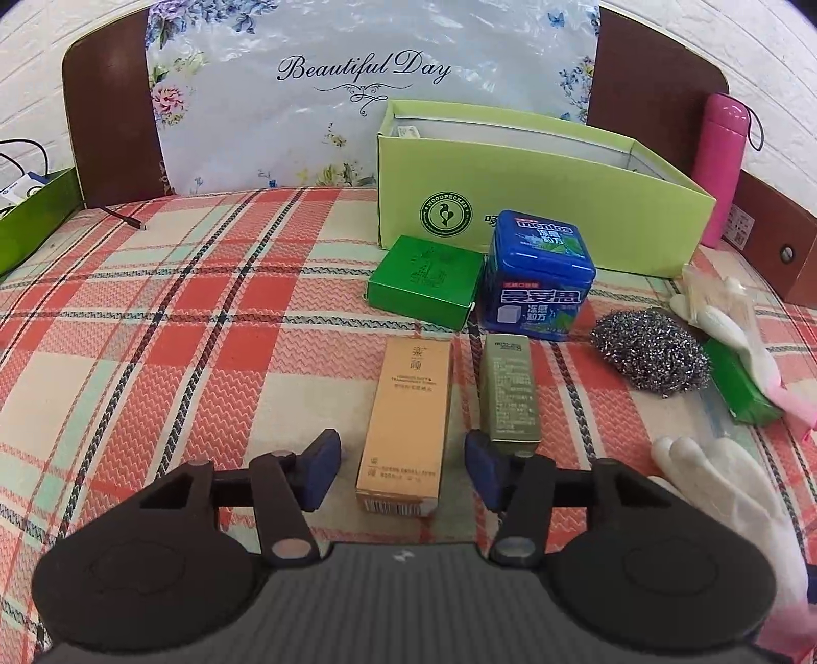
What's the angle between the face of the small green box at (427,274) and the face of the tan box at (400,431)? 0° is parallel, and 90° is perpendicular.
5 deg
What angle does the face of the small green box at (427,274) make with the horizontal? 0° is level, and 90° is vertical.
2 deg
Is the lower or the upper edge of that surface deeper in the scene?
upper
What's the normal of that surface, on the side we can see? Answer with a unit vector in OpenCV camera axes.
(0.04, -0.70, -0.71)
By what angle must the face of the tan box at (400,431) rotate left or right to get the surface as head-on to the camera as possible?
turn it 4 deg right
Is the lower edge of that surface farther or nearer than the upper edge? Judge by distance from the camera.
nearer
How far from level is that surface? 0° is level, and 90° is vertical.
6 deg
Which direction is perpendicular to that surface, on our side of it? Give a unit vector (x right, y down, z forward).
(-0.05, -0.71, -0.70)
